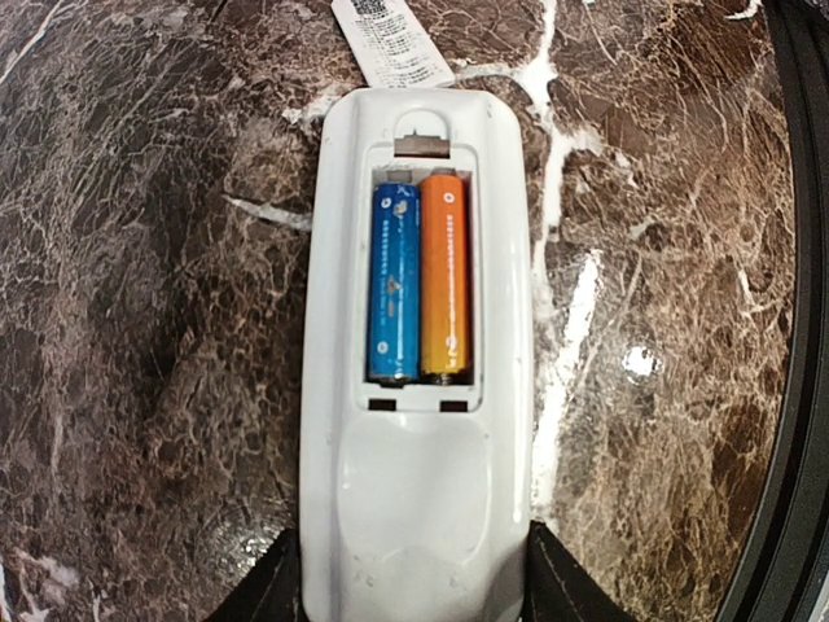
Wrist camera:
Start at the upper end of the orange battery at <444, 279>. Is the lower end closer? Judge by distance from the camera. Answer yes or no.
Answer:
Yes.
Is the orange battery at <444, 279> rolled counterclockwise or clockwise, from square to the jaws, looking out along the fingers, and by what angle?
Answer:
0°.
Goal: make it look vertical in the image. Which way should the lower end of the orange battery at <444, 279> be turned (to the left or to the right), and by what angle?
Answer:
Turn it left by 2°.
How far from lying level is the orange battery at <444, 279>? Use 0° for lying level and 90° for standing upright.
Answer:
0°.
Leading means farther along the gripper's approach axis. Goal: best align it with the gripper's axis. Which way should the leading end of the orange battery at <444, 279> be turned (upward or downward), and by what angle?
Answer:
Turn it down by 56°.
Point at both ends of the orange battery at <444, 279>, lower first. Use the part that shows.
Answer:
<447, 383> and <439, 175>
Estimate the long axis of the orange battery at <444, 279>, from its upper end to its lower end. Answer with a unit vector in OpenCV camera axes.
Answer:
[0.02, 0.98, -0.19]
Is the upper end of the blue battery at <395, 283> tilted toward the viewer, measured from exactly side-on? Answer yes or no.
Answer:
No.
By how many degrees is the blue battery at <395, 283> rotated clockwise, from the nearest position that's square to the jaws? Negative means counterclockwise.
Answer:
3
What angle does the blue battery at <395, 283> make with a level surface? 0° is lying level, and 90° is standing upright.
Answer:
1°.
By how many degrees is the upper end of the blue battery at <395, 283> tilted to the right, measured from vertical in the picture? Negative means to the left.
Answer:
2
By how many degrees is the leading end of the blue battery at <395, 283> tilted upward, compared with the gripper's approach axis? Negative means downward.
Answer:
54
